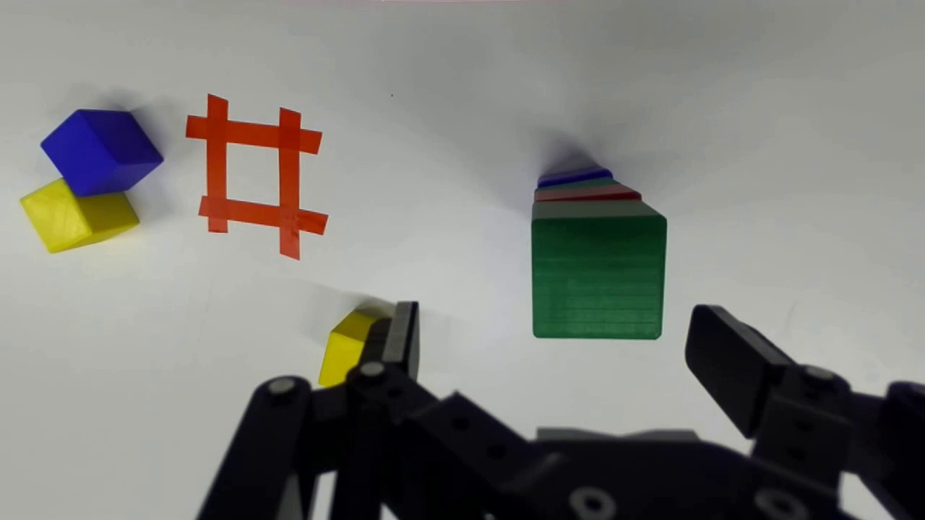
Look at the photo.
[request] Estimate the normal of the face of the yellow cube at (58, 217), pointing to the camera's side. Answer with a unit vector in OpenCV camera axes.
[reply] (-0.11, 0.22, -0.97)
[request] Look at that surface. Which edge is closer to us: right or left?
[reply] The right edge.
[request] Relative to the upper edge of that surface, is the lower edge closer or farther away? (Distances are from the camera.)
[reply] Farther away.
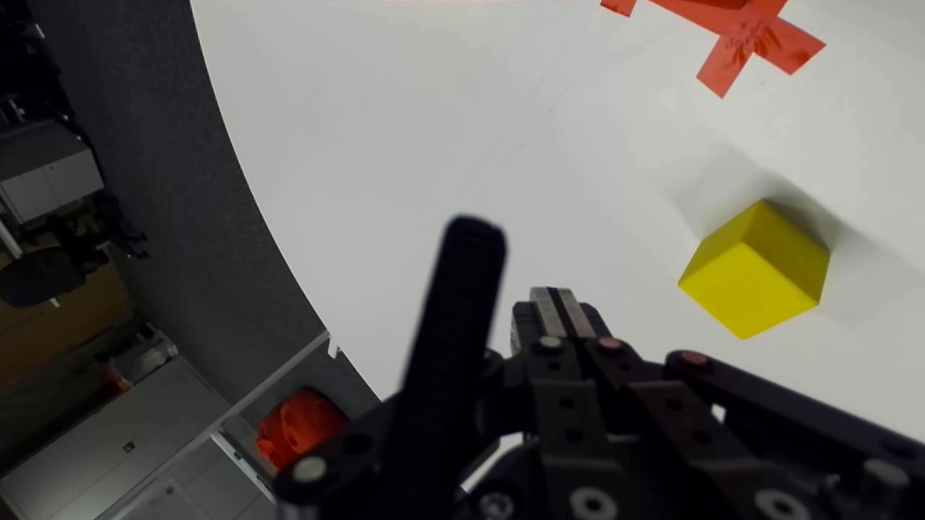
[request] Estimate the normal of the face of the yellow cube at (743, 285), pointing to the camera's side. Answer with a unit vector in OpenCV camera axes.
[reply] (-0.58, 0.52, -0.62)
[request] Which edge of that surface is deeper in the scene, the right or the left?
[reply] The left edge.
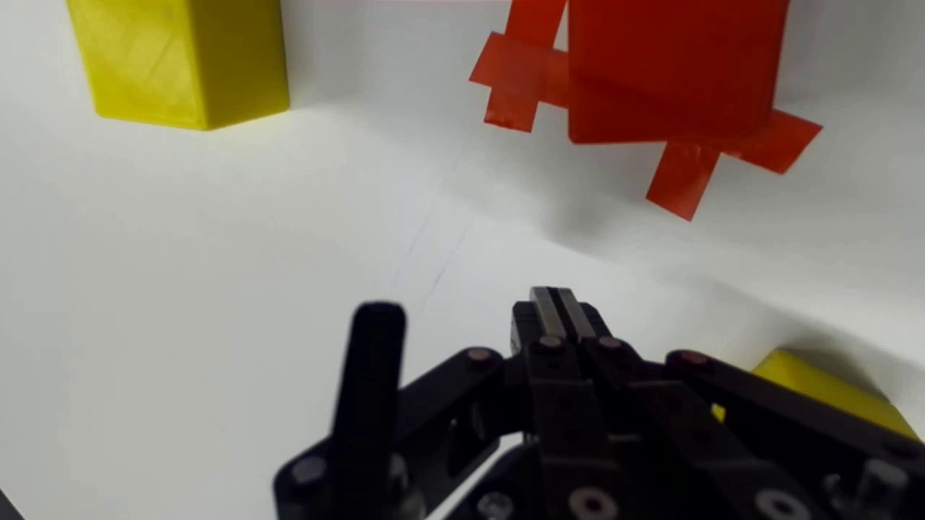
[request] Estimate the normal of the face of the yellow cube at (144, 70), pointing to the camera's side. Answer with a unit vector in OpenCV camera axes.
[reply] (-0.25, 0.41, -0.88)
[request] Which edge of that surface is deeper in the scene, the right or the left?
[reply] The left edge.
